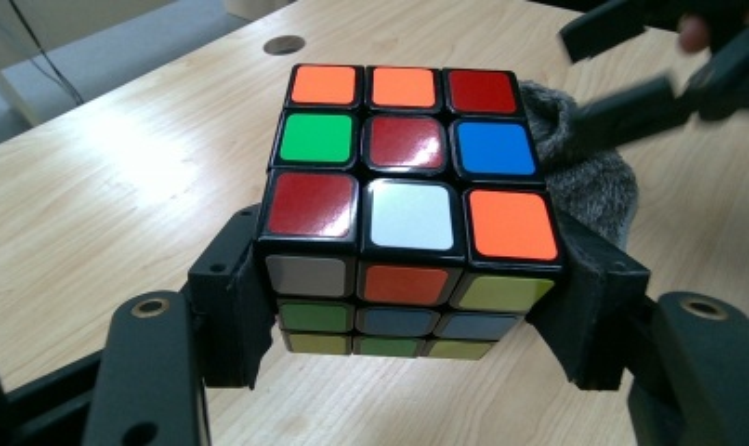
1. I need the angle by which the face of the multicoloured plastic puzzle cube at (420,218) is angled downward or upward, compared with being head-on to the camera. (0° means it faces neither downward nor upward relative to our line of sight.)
30 deg upward
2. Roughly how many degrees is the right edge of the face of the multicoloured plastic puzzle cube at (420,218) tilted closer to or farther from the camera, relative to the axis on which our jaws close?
1 deg farther from the camera
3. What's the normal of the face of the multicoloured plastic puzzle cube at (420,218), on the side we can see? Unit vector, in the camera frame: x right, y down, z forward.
x=0.06, y=-0.49, z=-0.87
